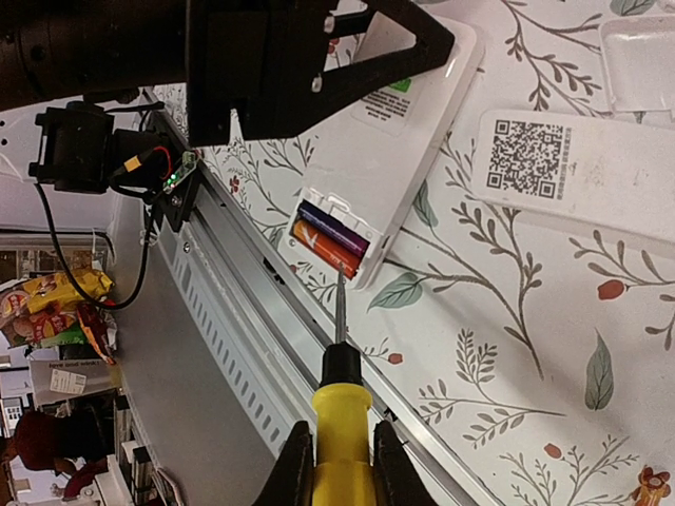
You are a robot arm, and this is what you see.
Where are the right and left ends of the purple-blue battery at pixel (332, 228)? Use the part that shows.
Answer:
(366, 251) and (299, 205)
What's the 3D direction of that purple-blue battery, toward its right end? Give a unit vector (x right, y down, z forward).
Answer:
x=0.71, y=0.51, z=-0.49
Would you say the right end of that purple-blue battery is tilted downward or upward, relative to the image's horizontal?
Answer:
downward
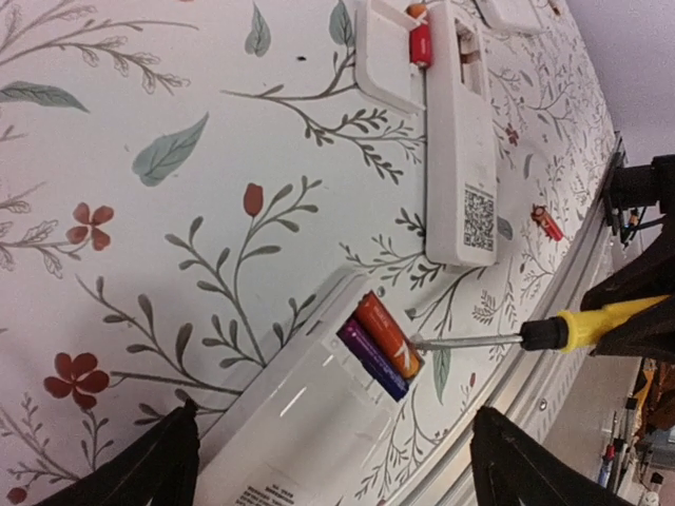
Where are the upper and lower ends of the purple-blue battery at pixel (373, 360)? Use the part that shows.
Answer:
(342, 324) and (404, 396)
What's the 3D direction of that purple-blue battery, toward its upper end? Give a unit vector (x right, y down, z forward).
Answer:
x=-0.57, y=-0.76, z=-0.31
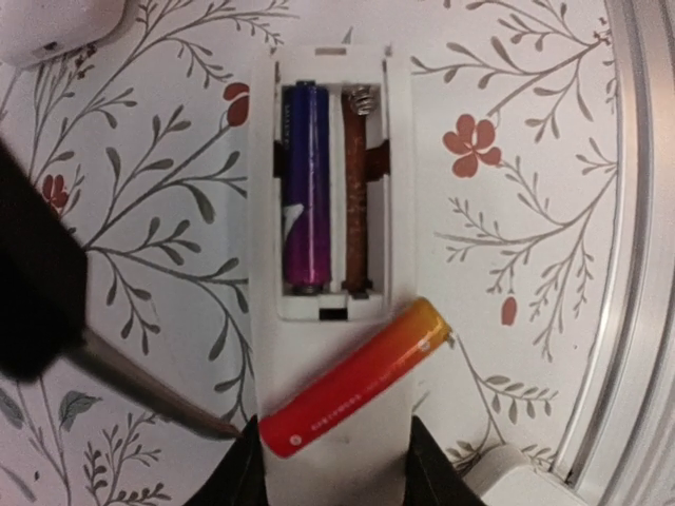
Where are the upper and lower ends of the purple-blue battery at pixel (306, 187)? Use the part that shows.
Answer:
(307, 81) and (307, 293)
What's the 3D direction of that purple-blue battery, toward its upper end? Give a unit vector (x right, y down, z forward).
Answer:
x=-0.01, y=-1.00, z=-0.05
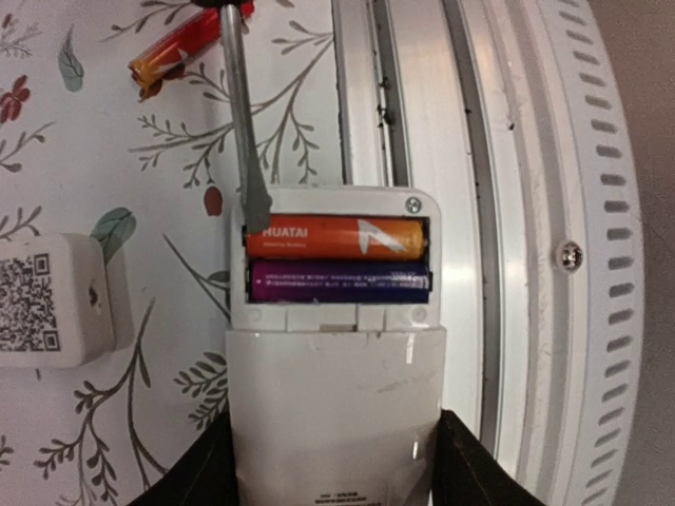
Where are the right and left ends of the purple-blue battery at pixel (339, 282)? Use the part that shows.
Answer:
(429, 283) and (250, 280)
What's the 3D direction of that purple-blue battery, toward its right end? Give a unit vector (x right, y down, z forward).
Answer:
x=1.00, y=0.02, z=0.09
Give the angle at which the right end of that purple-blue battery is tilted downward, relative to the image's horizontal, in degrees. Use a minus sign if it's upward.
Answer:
1
